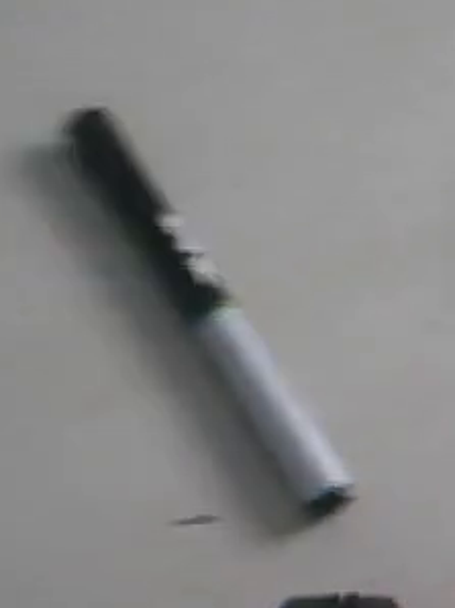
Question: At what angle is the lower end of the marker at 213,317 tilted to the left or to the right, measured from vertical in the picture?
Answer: 33° to the right

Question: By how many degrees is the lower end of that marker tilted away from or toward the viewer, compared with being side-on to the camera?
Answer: 11° toward the viewer

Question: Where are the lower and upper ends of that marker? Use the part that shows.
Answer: 338,508 and 77,112

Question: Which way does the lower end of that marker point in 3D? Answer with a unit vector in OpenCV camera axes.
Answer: (0.54, 0.82, -0.19)

